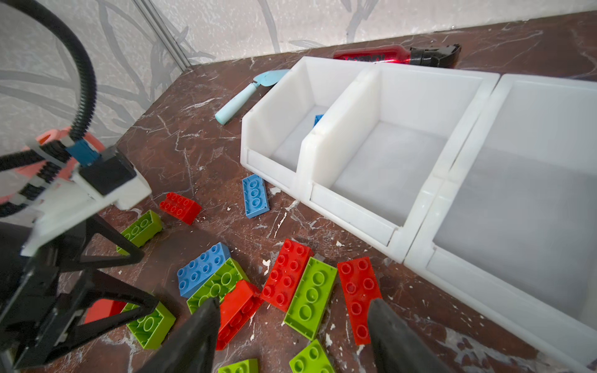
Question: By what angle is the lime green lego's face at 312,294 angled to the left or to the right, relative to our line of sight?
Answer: 15 degrees left

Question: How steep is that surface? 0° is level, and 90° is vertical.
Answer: 1 degree

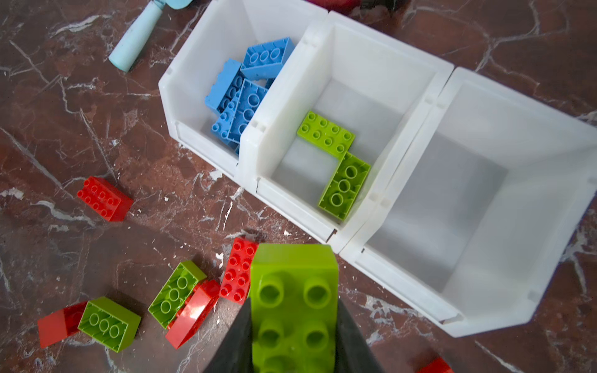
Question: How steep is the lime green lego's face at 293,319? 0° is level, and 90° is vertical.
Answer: 17 degrees

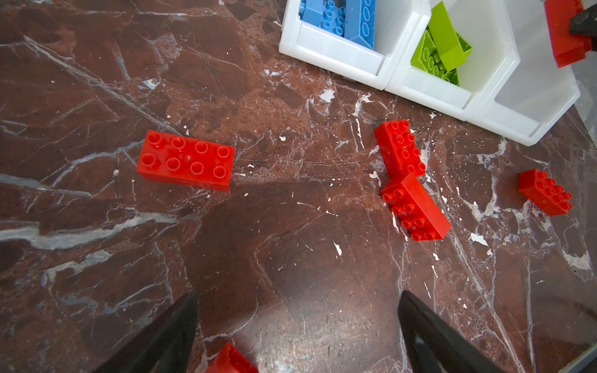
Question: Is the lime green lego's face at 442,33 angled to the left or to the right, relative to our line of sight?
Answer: Left

